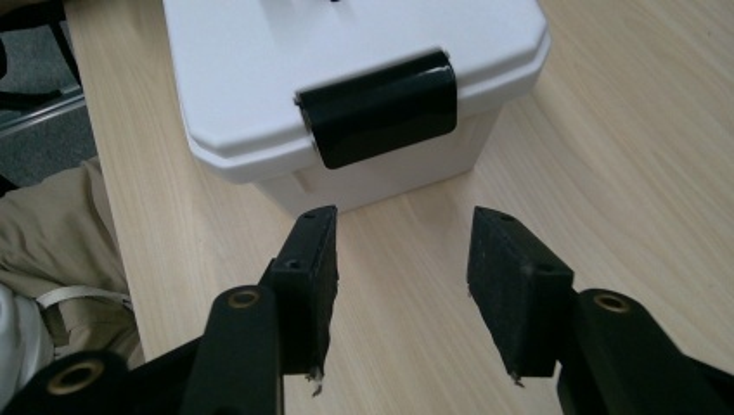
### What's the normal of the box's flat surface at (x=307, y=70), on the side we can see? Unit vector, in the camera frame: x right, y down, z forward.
[-0.09, -0.33, -0.94]

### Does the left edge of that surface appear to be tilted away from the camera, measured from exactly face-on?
yes

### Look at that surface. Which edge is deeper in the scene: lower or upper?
upper

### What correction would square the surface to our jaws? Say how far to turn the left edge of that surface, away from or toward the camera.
turn it 5 degrees toward the camera

